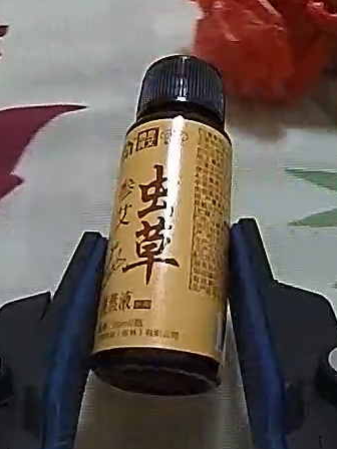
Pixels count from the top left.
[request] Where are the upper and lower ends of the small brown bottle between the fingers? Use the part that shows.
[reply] (x=181, y=55) and (x=158, y=394)
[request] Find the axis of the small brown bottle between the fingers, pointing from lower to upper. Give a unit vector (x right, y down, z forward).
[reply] x=0.06, y=-0.86, z=0.50
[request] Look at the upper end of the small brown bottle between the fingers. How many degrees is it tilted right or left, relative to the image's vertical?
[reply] 4 deg right
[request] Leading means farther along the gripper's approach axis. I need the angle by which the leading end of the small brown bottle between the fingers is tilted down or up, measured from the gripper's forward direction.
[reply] 33 deg up
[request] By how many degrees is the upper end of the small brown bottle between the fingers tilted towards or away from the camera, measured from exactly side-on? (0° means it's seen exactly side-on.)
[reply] 33 deg away from the camera
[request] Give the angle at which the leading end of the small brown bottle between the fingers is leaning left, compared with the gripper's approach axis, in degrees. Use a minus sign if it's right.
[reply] -5
